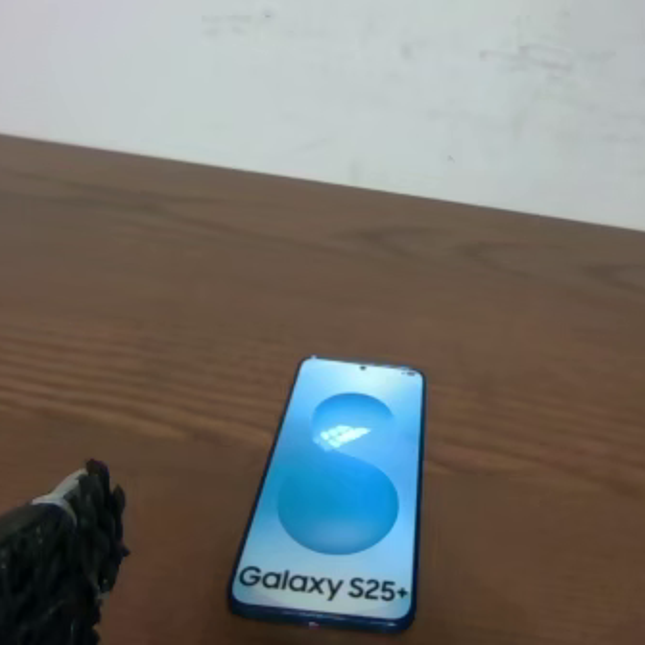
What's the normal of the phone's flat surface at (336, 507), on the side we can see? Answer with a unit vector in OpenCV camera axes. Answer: x=0.04, y=-0.82, z=-0.58
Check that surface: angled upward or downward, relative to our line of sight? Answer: up
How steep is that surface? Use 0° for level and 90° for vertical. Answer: 1°
